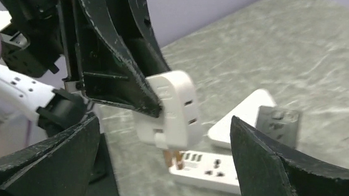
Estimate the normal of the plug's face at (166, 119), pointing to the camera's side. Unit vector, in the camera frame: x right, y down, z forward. x=-0.71, y=0.23, z=-0.66
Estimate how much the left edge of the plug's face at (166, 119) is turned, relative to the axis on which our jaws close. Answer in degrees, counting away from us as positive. 45
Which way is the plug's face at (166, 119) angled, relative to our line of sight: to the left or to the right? to the left
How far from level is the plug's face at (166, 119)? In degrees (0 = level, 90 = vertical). 61 deg
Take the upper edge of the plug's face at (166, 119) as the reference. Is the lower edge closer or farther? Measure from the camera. farther
